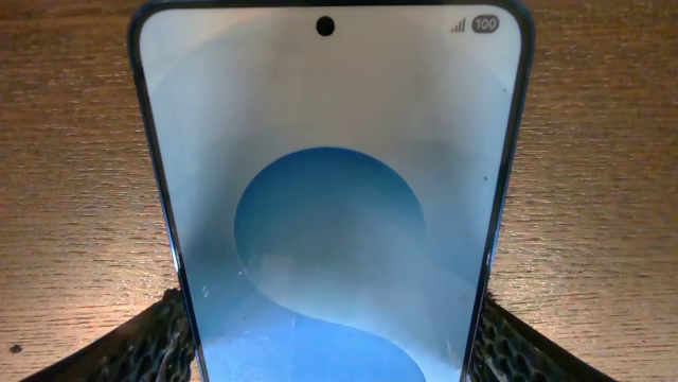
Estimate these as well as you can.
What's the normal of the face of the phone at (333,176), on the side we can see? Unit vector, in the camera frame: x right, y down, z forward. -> [-0.03, 0.38, -0.92]
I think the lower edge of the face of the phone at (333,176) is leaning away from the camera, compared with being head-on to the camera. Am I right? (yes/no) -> Yes.
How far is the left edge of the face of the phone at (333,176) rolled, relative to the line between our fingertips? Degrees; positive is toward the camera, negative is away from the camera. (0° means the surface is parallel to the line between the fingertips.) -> -1
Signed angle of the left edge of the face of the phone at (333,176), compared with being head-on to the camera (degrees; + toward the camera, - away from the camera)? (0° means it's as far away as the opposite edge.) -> -3
